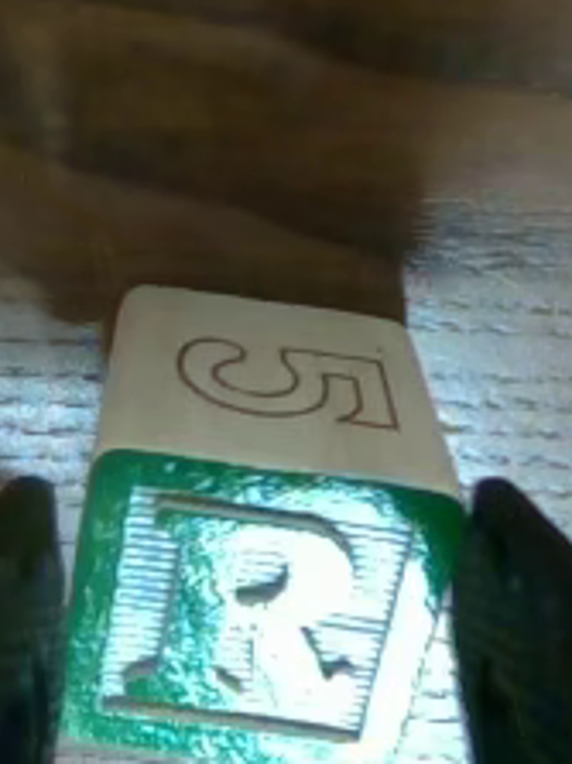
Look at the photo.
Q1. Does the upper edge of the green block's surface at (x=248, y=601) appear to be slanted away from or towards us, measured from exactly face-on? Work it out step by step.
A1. Normal (right, down, forward): (0.06, 0.34, -0.94)
Result: Towards

